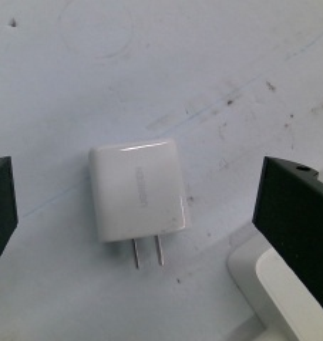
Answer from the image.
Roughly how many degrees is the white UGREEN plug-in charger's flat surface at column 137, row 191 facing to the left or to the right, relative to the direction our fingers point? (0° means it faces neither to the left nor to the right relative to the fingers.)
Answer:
2 deg right
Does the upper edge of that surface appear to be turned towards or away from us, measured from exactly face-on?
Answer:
Away
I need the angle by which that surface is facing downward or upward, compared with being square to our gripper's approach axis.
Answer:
30 deg up
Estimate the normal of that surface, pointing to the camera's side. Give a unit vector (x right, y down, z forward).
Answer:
[0.19, -0.21, -0.96]
